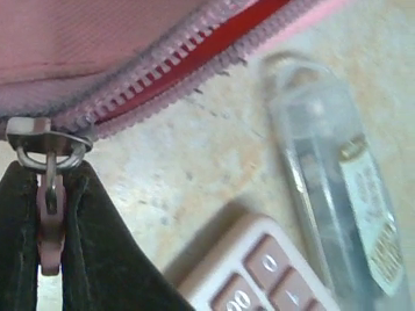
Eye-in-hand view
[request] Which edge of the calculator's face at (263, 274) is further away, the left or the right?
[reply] the right edge
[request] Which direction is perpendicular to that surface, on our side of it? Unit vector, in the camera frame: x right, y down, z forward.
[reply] x=0.64, y=-0.04, z=-0.77
